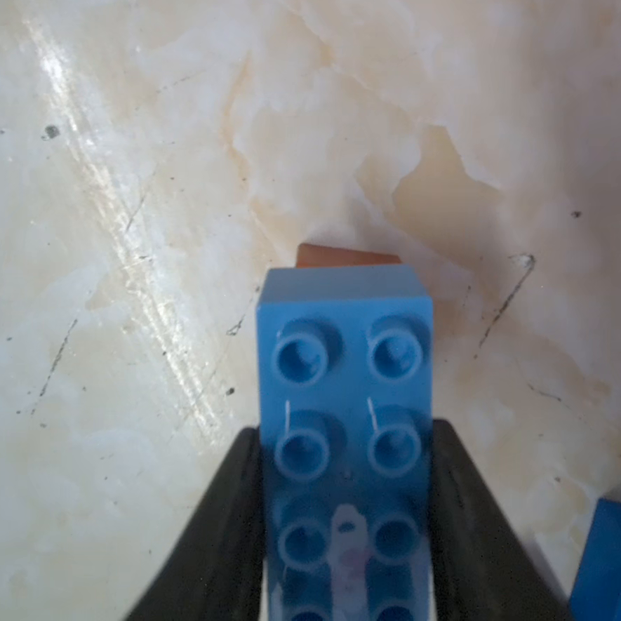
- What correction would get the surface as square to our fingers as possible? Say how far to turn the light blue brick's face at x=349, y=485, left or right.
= Turn it 4 degrees left.
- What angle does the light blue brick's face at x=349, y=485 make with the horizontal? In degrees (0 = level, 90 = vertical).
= 2 degrees.
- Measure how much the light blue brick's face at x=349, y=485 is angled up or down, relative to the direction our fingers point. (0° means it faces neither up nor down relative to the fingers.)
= 21 degrees up.
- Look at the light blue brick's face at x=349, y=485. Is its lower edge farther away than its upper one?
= Yes.
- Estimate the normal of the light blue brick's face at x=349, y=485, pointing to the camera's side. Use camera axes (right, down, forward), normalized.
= x=-0.02, y=0.32, z=-0.95
